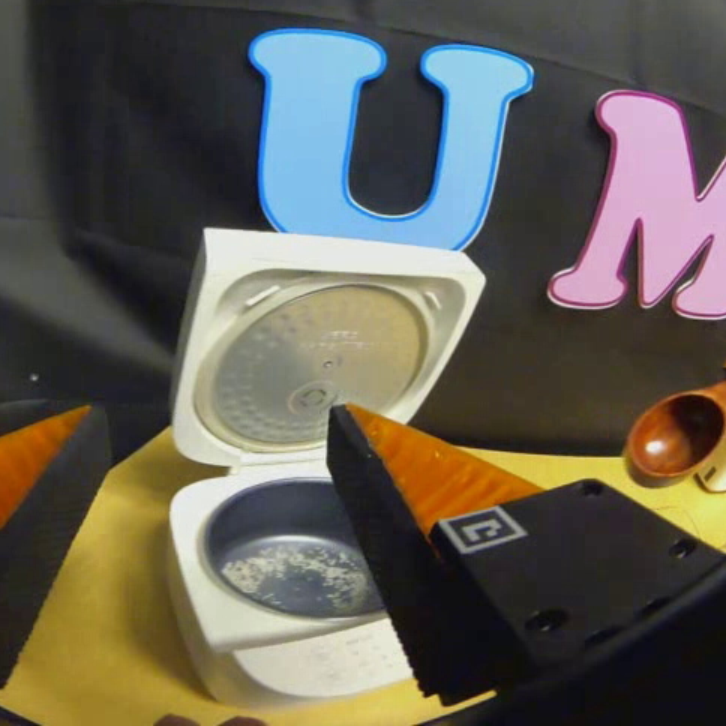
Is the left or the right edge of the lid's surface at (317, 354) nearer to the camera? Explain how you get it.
Normal (right, down, forward): x=0.44, y=0.63, z=-0.64
Result: Left
